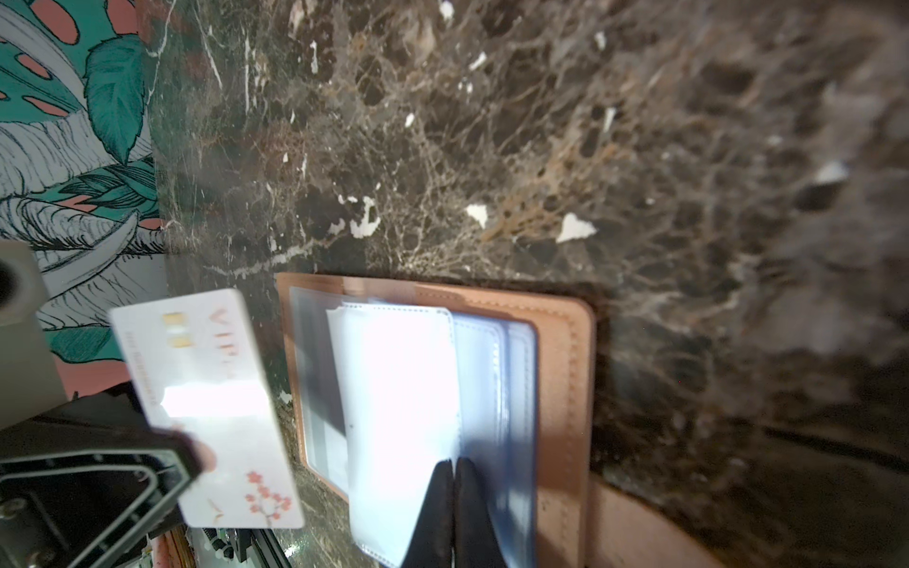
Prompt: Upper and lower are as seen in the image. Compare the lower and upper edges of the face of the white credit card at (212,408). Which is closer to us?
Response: Upper.

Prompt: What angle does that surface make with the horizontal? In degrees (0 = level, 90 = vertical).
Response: 33°.

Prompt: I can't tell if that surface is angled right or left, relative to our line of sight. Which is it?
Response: Left.

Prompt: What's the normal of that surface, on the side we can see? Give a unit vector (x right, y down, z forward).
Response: (-0.14, 0.19, -0.97)

